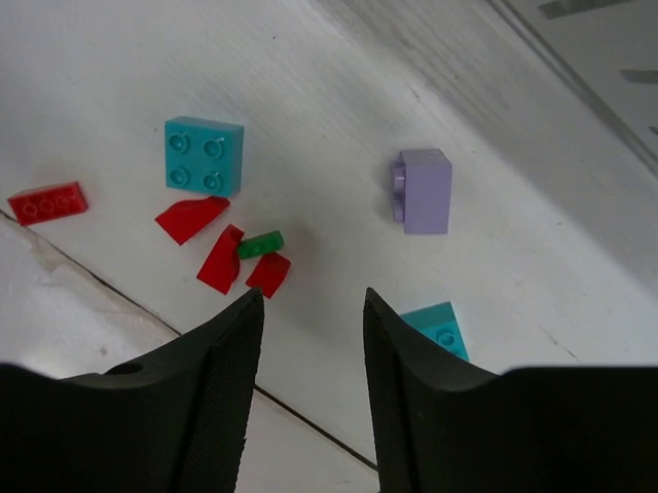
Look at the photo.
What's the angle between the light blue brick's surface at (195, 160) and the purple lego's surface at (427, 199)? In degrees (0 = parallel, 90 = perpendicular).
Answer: 2 deg
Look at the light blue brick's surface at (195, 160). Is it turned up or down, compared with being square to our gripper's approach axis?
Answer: Up
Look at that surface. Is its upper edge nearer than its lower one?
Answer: Yes
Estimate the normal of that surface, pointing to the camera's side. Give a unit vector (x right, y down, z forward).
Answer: [-0.04, 0.39, -0.92]
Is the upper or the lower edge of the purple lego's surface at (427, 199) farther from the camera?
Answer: Lower
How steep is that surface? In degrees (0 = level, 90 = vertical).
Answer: 1 deg
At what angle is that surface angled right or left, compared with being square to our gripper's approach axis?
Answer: 5 deg left
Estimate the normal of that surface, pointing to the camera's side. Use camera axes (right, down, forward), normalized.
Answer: [-0.08, 0.40, -0.91]
